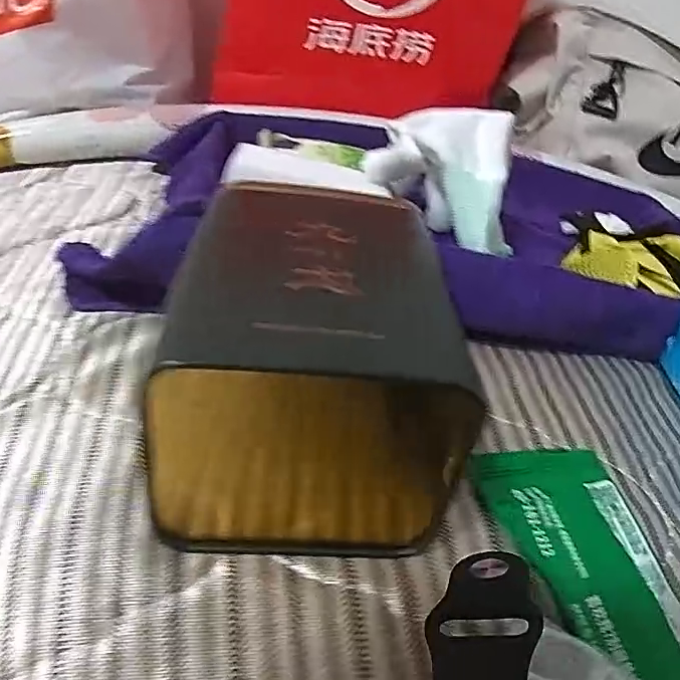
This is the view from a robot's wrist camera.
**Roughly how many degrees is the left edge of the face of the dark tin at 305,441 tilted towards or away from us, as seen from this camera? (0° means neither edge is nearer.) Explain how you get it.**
Normal (right, down, forward): [0.03, 0.55, -0.83]
Result: towards us by 1°

